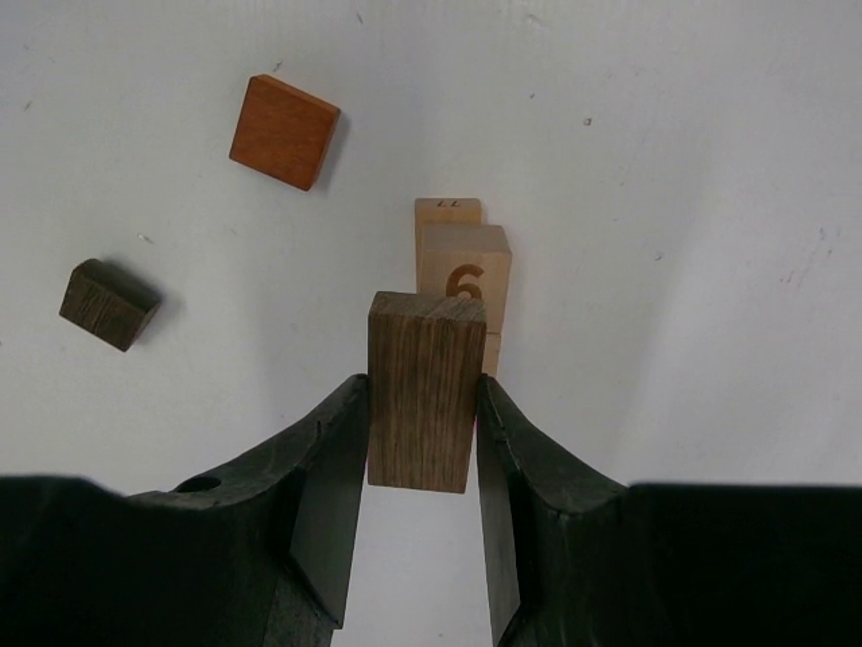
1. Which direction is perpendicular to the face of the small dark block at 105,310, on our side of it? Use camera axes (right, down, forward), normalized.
[0.00, 0.49, -0.87]
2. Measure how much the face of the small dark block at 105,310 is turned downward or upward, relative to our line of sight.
downward by 32 degrees
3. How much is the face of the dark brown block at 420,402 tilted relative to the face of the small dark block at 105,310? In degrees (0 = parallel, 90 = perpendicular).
6 degrees
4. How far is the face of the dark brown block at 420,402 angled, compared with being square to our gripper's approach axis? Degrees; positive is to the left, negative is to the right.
4
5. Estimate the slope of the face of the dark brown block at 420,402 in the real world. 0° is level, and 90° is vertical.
5 degrees
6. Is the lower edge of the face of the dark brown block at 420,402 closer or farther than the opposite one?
farther
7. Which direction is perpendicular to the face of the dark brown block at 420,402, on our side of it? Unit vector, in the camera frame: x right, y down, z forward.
[-0.09, 0.45, -0.89]
